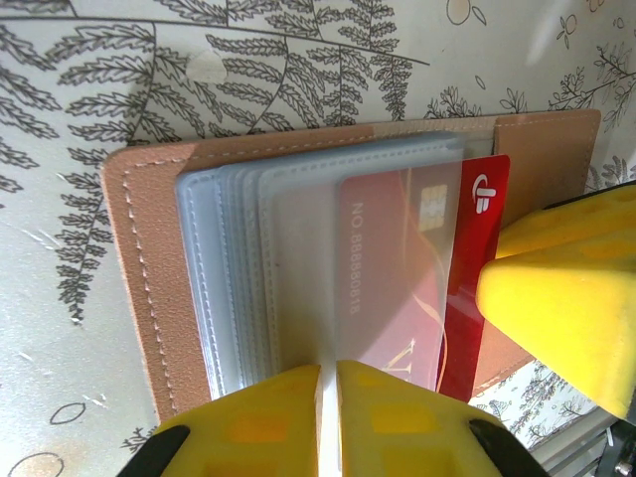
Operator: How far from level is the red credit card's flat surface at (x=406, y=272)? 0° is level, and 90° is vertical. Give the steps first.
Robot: Normal (right, down, forward): (0.48, 0.32, -0.81)
Up: (0.50, 0.31, -0.81)
Result: 1°
